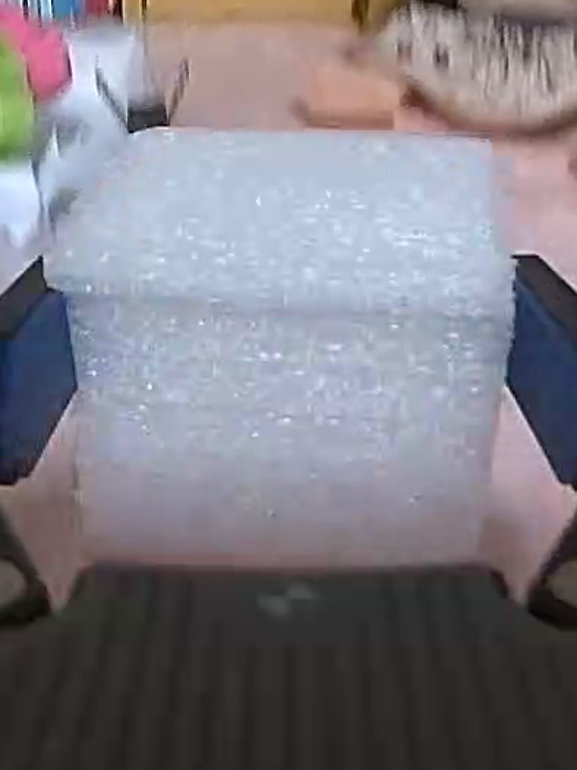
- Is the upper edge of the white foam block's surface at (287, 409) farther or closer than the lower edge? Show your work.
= Normal (right, down, forward): [-0.06, 0.46, -0.89]
Result: closer
